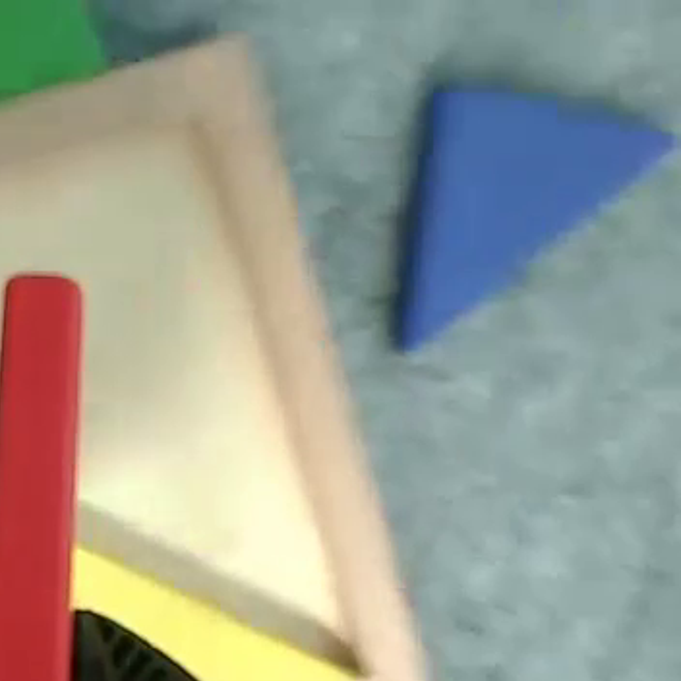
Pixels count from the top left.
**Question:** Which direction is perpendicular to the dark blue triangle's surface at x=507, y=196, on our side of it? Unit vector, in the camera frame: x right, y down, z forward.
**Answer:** [0.40, -0.03, -0.91]

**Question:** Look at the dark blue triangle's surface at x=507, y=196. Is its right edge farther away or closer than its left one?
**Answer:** Farther away.

